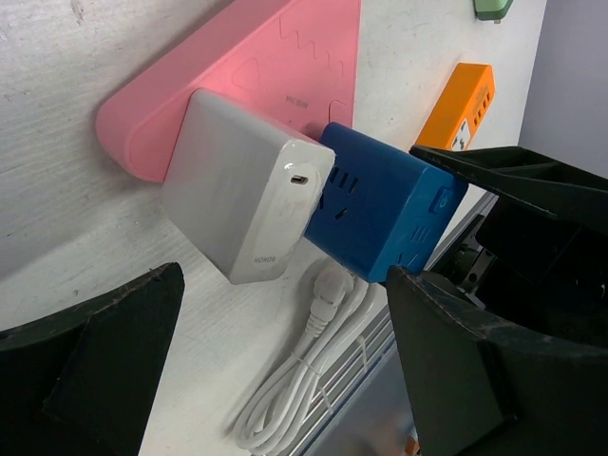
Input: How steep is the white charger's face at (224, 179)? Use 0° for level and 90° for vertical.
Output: 88 deg
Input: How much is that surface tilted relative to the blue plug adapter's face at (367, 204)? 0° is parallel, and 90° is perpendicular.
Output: 4 deg
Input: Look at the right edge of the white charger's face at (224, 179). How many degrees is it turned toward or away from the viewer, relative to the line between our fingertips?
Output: Toward by 39 deg
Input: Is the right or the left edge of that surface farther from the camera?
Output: Left
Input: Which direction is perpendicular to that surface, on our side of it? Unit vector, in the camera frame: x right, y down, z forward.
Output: (-0.62, 0.04, -0.79)
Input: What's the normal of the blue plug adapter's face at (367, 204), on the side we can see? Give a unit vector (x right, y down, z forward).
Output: (-0.59, -0.02, -0.81)
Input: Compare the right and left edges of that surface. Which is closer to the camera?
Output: Right
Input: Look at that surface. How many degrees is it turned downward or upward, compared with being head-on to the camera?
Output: Up by 4 deg
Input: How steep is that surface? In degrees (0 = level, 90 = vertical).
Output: 87 deg
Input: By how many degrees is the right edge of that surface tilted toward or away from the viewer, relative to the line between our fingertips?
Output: Toward by 37 deg
